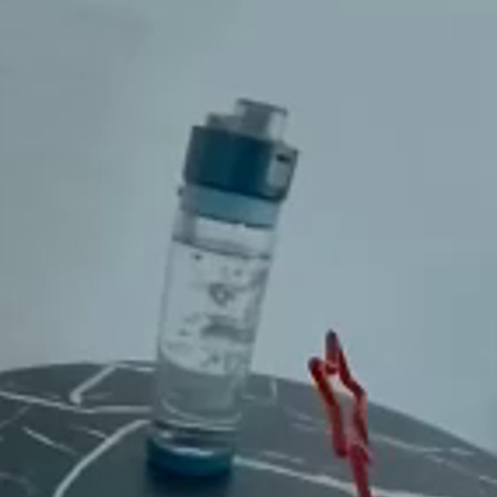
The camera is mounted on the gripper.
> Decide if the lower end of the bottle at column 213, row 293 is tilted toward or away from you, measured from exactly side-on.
away
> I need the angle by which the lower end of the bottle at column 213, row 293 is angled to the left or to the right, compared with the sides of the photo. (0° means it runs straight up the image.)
10° left
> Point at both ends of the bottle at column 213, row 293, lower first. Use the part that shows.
column 190, row 475 and column 254, row 101
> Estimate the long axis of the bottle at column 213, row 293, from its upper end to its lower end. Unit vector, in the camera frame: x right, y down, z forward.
x=-0.20, y=0.97, z=0.13
